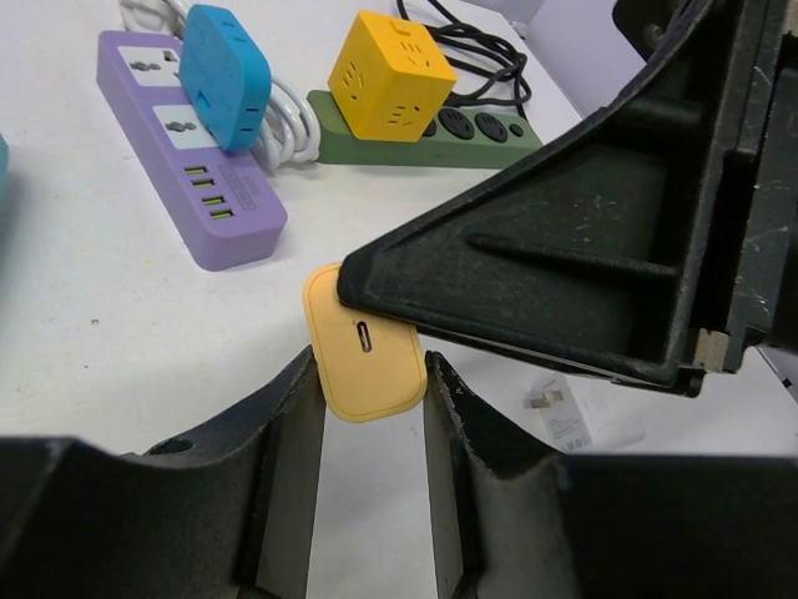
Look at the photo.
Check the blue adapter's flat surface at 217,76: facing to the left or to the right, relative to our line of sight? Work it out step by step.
Normal (right, down, forward): (-0.69, 0.28, -0.67)
Result: left

